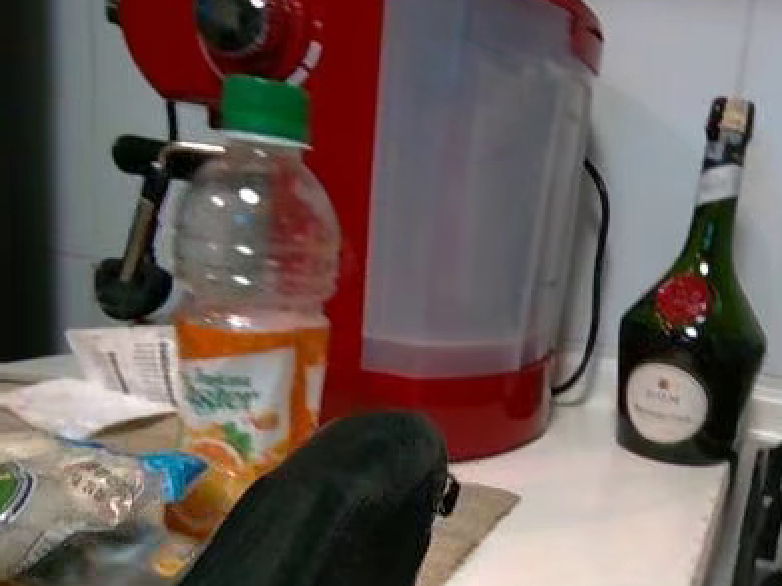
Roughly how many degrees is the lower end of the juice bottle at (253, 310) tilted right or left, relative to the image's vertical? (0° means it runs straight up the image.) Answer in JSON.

{"direction": "left", "degrees": 3}

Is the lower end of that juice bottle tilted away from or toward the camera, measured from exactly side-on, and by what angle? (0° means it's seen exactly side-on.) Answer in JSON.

{"direction": "toward", "degrees": 1}

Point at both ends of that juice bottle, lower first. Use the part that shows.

(242, 536) and (265, 79)

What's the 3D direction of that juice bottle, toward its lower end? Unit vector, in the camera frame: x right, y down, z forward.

[-0.07, 1.00, -0.05]

